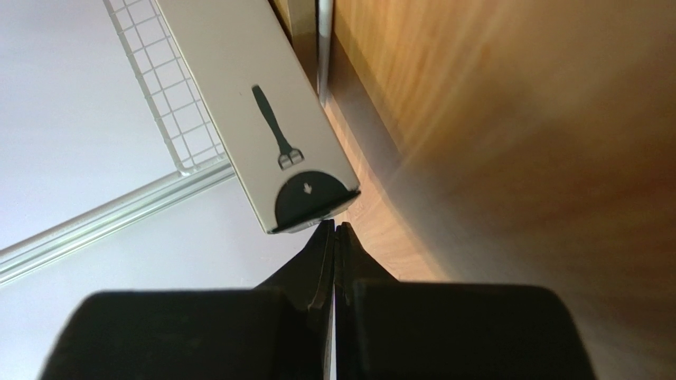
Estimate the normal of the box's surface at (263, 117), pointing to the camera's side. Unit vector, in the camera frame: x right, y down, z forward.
x=0.08, y=-0.11, z=-0.99
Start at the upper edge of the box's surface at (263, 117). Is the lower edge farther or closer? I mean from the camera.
closer
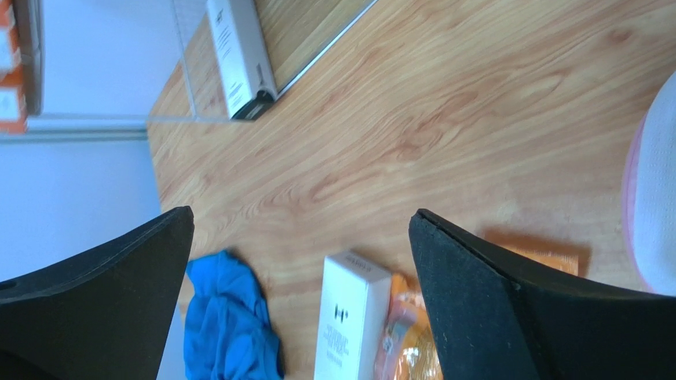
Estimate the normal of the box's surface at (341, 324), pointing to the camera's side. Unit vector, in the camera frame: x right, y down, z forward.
x=-0.72, y=0.09, z=-0.68
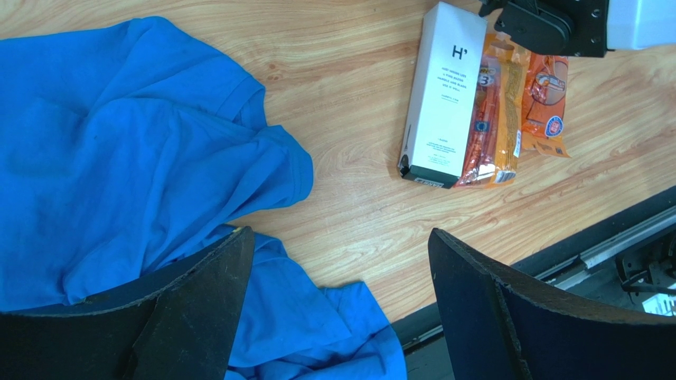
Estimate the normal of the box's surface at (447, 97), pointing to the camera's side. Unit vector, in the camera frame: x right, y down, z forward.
x=0.26, y=-0.02, z=-0.97
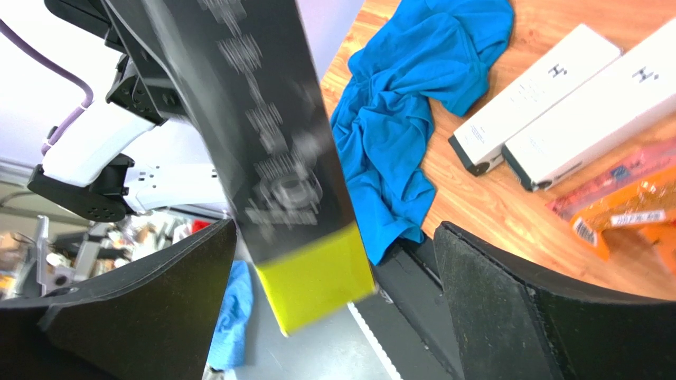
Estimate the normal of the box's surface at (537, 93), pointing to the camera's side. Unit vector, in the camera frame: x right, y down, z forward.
x=-0.74, y=-0.27, z=-0.62
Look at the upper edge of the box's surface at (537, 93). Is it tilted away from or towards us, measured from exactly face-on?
away from us
